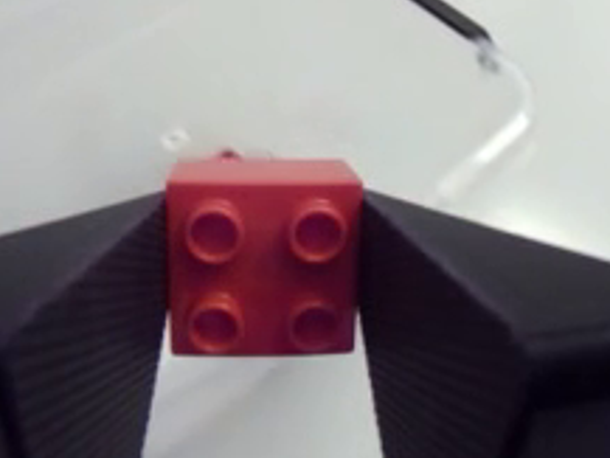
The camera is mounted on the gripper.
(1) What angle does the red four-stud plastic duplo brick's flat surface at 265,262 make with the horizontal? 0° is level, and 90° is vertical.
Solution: 43 degrees
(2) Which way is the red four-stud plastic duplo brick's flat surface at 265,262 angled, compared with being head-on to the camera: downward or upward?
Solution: downward
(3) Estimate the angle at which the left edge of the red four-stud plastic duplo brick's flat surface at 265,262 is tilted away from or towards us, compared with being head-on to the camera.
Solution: towards us by 1 degree
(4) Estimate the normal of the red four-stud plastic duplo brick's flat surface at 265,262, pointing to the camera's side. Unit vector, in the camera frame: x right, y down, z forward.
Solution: x=0.08, y=0.26, z=-0.96
